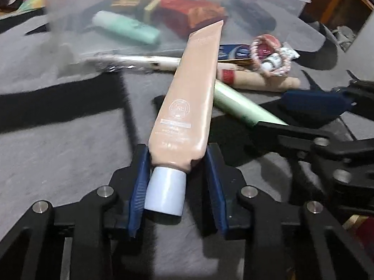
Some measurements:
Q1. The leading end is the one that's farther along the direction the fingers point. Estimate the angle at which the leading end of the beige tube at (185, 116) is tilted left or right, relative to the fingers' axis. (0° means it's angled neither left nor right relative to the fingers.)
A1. 16 degrees right

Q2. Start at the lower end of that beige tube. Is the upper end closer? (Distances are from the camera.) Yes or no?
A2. no

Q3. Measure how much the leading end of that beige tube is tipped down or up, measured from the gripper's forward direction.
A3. 33 degrees up

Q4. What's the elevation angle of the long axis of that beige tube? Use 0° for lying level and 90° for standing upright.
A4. 2 degrees

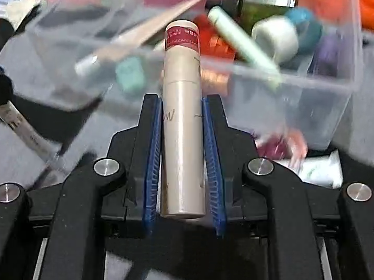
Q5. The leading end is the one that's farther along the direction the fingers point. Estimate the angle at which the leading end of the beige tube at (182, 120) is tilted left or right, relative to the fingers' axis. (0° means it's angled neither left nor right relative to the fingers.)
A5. 0 degrees

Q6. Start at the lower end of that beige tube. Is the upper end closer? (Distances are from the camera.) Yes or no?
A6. no

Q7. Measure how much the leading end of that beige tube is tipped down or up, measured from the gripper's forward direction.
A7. 30 degrees up

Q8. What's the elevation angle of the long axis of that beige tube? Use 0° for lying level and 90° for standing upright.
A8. 9 degrees

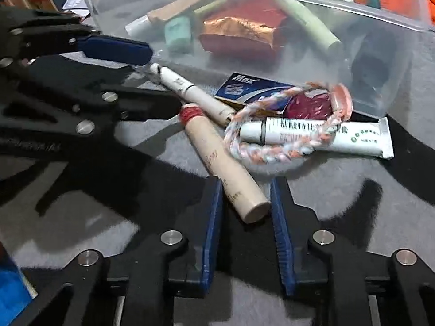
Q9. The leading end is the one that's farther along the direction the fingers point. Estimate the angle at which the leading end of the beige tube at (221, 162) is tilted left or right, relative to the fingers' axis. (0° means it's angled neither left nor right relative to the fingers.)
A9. 33 degrees left

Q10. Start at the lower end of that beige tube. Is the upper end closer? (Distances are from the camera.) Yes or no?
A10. no

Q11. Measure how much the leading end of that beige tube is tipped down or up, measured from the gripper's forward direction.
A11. 26 degrees up

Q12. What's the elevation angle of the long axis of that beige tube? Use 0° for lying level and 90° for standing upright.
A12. 4 degrees

